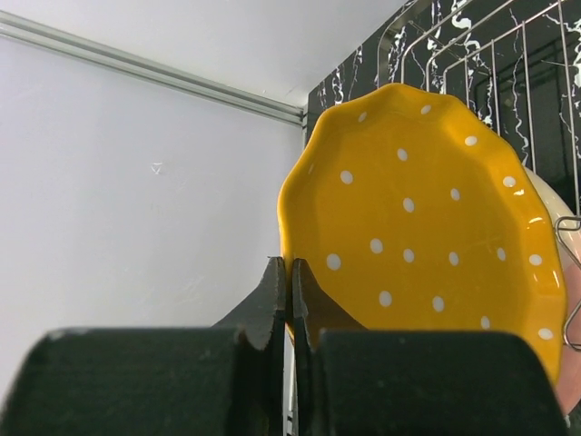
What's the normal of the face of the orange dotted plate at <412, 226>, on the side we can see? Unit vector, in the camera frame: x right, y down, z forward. (0.46, -0.20, -0.87)
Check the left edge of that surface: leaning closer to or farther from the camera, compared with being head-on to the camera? Closer to the camera.
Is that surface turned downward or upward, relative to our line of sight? Upward.
